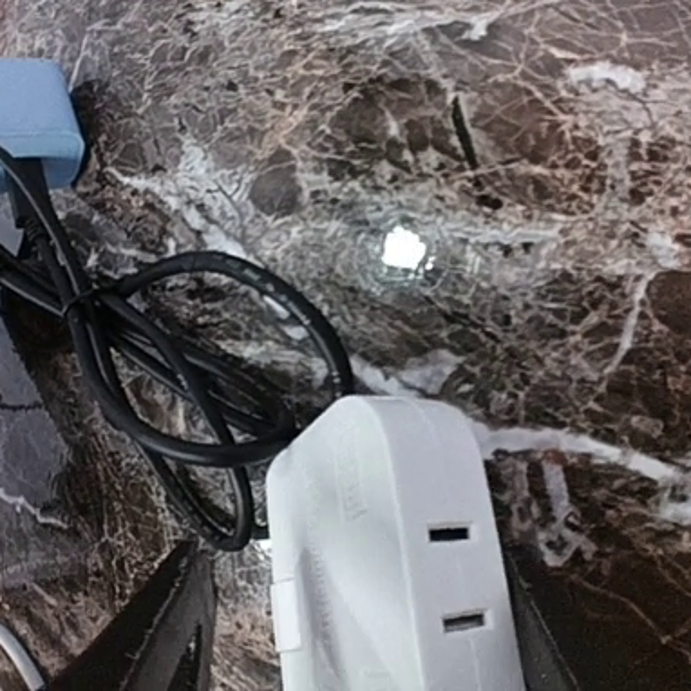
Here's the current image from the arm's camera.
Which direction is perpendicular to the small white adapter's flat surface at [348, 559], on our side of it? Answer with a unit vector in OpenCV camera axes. (-0.81, -0.12, -0.58)
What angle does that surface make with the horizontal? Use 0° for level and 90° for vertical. 23 degrees
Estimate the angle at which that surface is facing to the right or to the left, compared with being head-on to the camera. Left by 54 degrees
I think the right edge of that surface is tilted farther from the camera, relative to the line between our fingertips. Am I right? No
